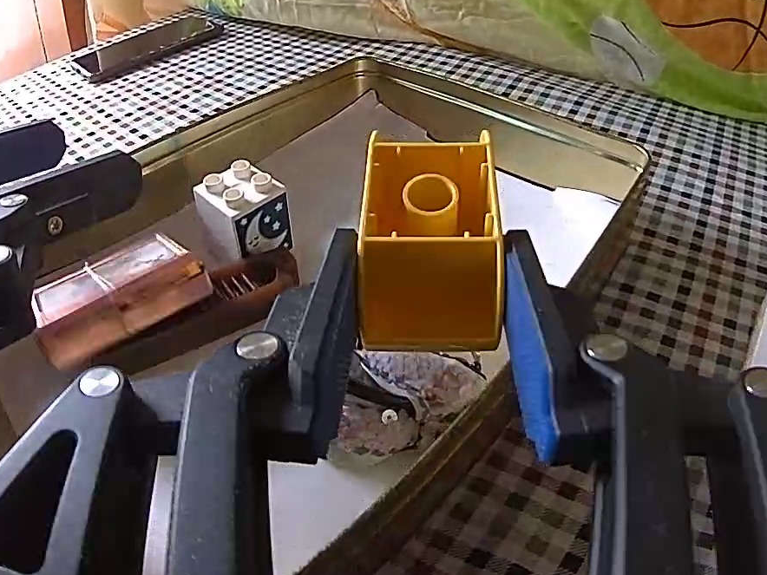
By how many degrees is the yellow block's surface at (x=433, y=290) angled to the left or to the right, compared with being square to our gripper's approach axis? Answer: 2 deg to the right.
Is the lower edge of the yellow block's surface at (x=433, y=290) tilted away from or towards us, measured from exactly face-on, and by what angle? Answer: 30 deg away from us.
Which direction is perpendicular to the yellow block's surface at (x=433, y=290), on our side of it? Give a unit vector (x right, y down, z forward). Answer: x=-0.05, y=0.50, z=-0.87
